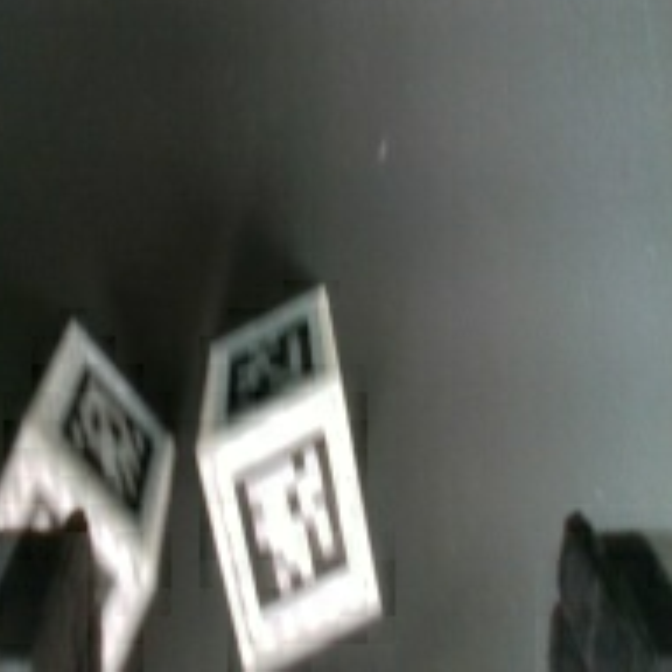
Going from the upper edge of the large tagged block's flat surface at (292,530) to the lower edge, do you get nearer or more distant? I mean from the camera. More distant.
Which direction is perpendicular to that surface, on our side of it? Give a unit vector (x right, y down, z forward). (0.13, 0.35, -0.93)
